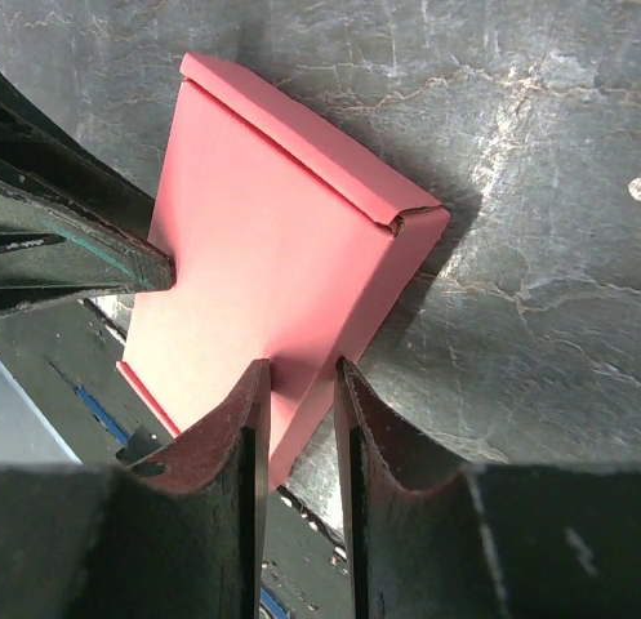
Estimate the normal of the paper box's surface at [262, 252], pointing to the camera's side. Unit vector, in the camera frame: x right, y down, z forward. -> x=-0.63, y=0.24, z=-0.74
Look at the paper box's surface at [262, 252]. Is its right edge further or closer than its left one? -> closer
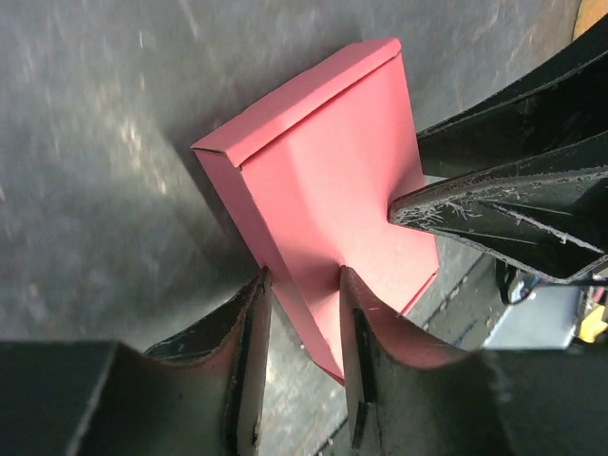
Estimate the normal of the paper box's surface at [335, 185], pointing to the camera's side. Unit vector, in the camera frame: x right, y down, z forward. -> x=0.66, y=0.27, z=-0.71
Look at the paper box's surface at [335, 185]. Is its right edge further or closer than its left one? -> further
